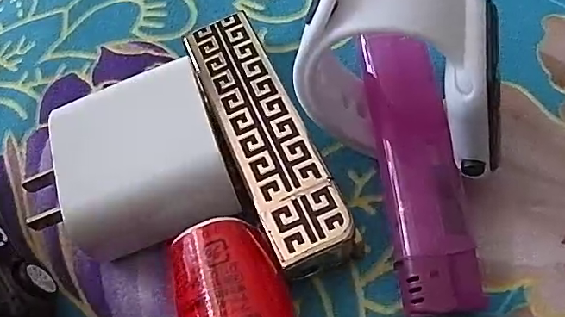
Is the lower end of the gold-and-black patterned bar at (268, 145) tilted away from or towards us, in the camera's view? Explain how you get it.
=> Ends: lower (327, 269); upper (211, 21)
Axis, upper to lower (right, down, forward): (0.38, 0.79, -0.48)
Result: Towards us.
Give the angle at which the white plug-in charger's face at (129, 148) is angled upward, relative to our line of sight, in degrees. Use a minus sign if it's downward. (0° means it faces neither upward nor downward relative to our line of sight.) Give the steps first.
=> Normal (right, down, forward): (-0.08, -0.45, -0.89)
Result: 30
